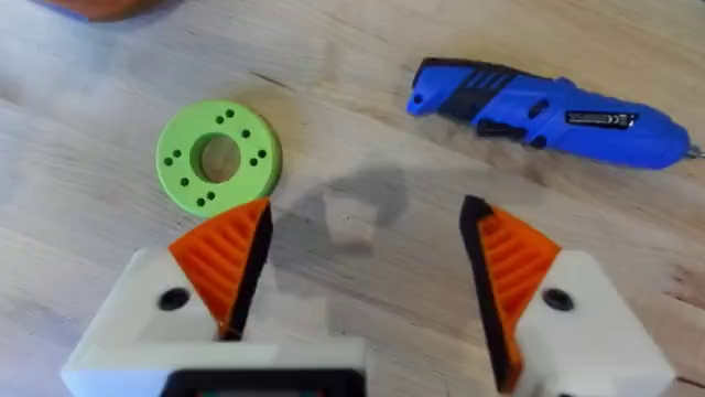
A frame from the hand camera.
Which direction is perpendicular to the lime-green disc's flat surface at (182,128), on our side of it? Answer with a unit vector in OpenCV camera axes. [0.00, 0.00, -1.00]
